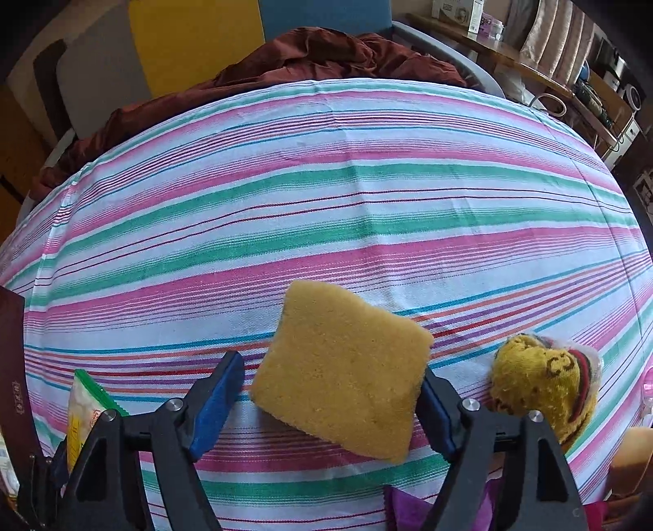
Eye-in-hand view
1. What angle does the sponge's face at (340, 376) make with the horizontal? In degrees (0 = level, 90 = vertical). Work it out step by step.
Normal (right, down, forward): x=-0.02, y=-0.35, z=-0.94
Up: x=-0.02, y=-0.42, z=-0.91
Result: 5 degrees.
